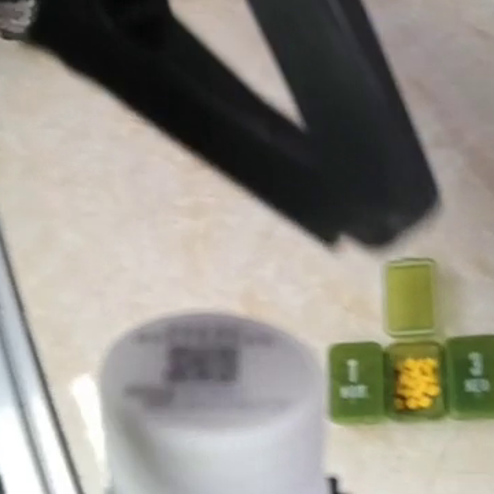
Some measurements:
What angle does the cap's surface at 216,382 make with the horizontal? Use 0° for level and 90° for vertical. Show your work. Normal (right, down, forward): [-0.03, -0.92, -0.40]
Up: [-0.23, -0.48, -0.85]
Result: 38 deg
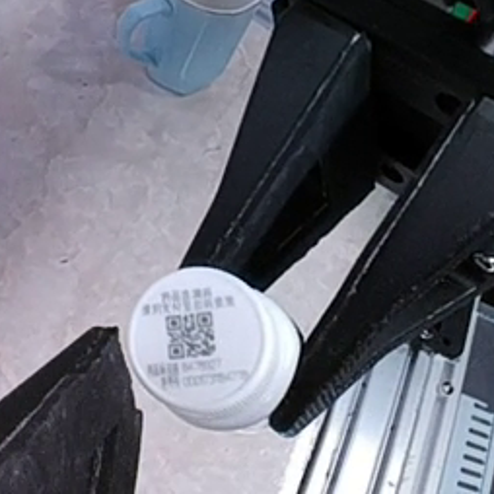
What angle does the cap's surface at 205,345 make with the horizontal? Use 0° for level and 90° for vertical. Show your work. Normal (right, down, forward): [-0.13, -0.25, -0.96]
Up: [0.27, -0.44, -0.86]
Result: 26 deg
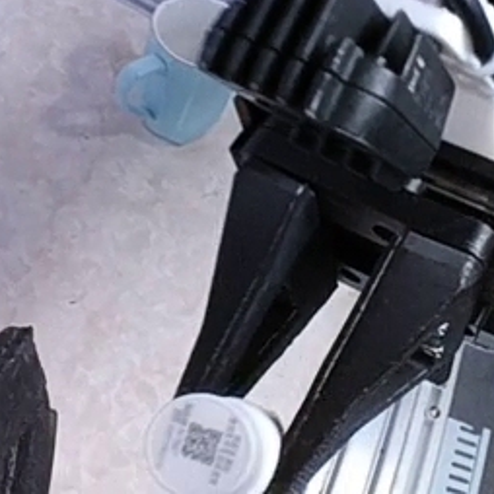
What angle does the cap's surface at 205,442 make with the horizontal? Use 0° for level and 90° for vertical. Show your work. Normal (right, down, forward): [-0.17, -0.33, -0.93]
Up: [0.26, -0.48, -0.84]
Result: 27 deg
